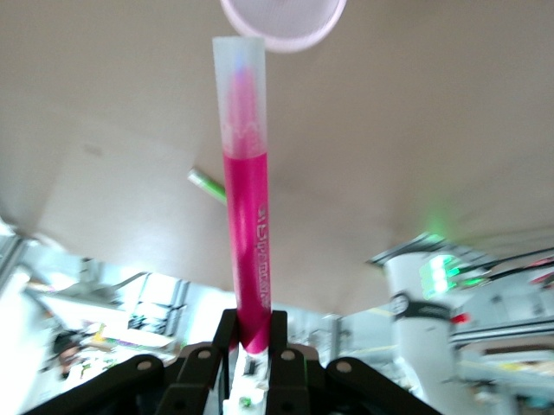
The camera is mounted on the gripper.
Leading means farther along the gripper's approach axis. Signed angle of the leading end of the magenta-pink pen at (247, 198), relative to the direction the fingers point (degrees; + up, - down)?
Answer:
-70
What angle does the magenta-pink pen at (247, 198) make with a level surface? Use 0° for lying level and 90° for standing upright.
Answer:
32°
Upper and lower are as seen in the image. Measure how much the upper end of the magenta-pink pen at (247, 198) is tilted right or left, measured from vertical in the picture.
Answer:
3° left
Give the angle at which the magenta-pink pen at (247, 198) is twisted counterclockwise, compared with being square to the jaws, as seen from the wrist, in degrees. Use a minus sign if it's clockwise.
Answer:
0
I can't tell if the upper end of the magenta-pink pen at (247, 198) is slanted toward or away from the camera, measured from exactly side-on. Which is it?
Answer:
toward
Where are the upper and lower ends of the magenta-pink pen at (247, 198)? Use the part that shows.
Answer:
(239, 37) and (256, 354)
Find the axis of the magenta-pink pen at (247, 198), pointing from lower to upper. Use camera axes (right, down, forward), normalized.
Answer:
[-0.01, -0.89, -0.45]
